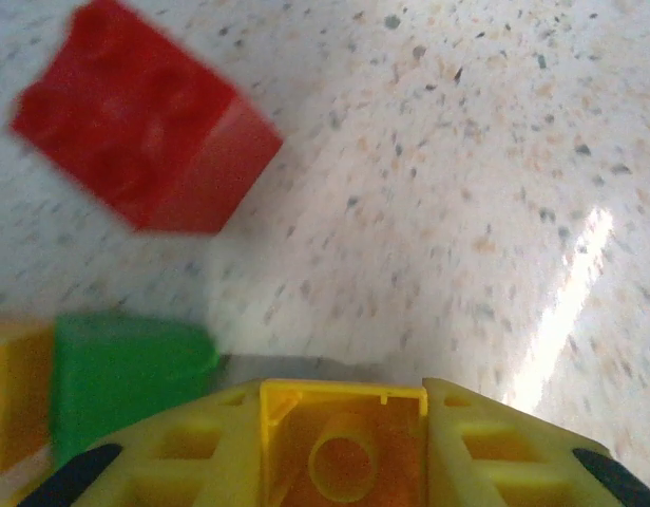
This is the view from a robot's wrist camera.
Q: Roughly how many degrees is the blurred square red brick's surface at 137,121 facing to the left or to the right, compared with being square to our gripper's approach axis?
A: left by 3°
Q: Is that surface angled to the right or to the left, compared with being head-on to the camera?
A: left
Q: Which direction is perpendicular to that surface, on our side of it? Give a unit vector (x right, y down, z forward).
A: x=-0.09, y=0.03, z=-1.00
